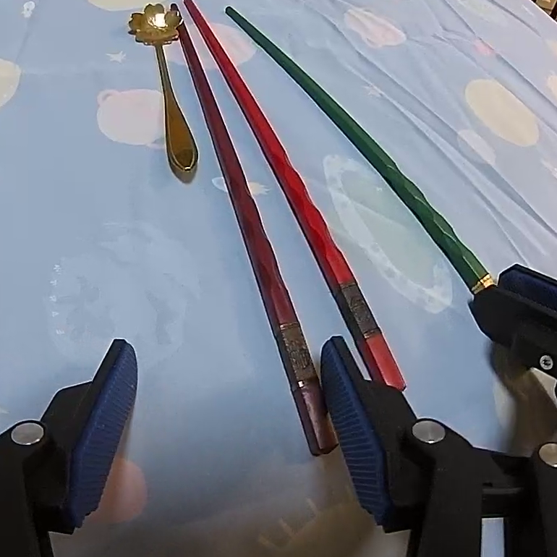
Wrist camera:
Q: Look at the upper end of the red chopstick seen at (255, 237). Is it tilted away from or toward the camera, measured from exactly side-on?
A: Away.
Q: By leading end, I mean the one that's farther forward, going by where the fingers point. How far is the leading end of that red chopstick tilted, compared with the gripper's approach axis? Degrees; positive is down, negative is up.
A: -41
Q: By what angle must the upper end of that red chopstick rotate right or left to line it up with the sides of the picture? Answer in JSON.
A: {"turn": "right", "degrees": 19}
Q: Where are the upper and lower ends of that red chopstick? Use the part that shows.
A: (178, 23) and (327, 452)
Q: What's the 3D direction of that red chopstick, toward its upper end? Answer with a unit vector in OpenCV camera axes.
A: (-0.31, -0.86, 0.41)
